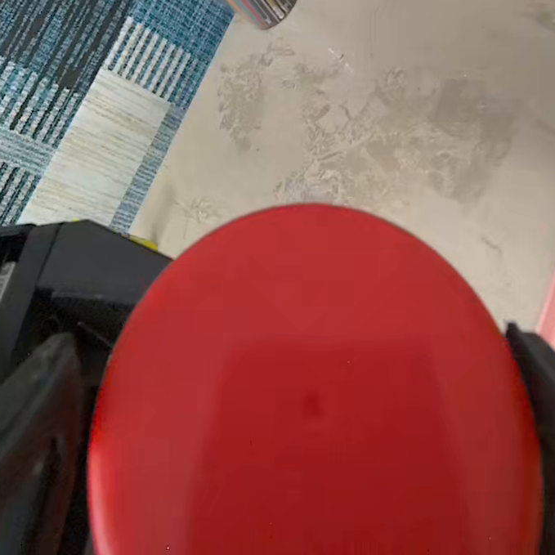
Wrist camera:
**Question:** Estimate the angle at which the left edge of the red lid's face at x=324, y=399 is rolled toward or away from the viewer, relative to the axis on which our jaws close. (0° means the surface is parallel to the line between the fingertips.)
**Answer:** Toward the viewer by 1 deg

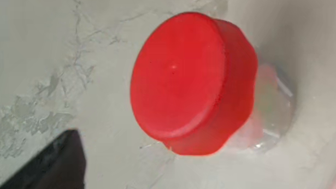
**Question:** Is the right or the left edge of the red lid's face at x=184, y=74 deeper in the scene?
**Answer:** The left edge

